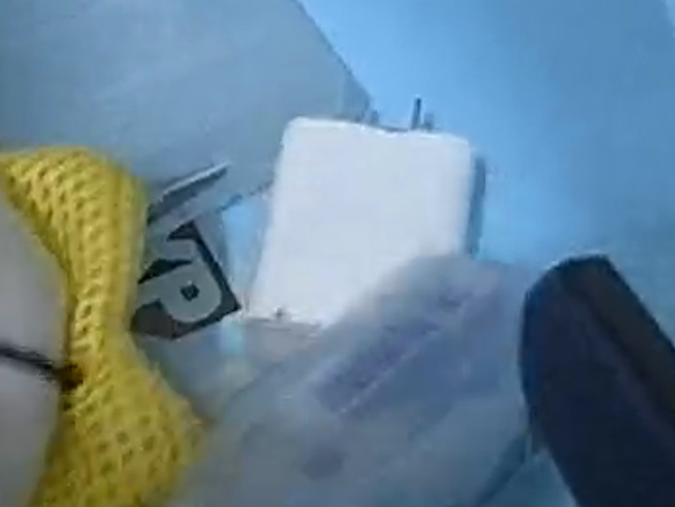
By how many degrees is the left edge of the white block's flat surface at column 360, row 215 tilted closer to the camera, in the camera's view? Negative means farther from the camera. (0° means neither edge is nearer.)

0

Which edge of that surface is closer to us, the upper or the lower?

lower

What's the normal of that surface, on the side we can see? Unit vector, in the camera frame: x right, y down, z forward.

[-0.01, -0.45, -0.89]

